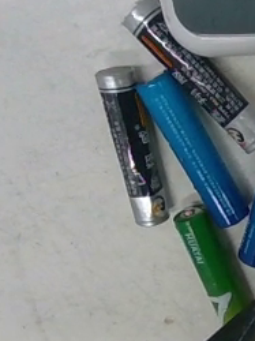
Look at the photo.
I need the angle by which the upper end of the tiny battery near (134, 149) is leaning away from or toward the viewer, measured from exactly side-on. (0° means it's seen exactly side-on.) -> toward the viewer by 18 degrees
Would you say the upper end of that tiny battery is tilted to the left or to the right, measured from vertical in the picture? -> to the left
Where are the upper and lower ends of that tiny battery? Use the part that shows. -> (111, 68) and (156, 225)
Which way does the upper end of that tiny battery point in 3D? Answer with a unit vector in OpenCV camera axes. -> (-0.24, -0.91, -0.34)
